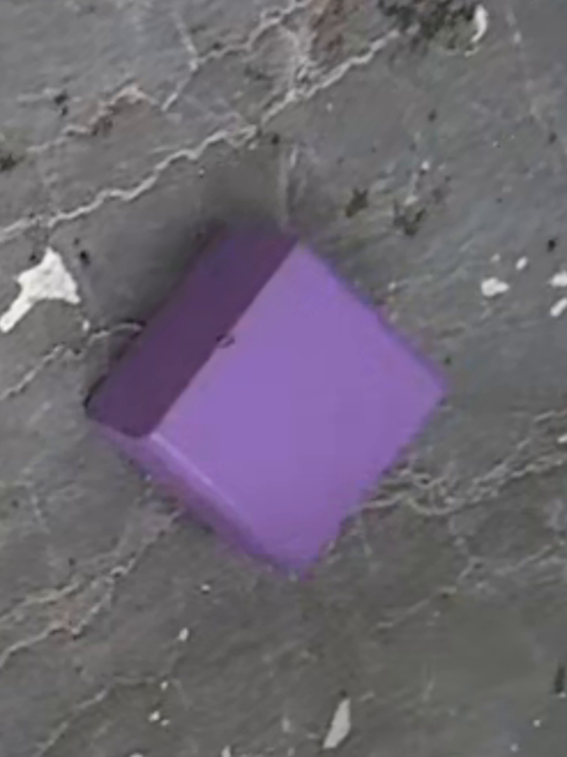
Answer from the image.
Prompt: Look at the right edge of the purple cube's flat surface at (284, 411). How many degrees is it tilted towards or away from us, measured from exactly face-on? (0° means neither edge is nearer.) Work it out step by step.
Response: Normal (right, down, forward): [0.57, 0.21, -0.79]
Result: away by 36°

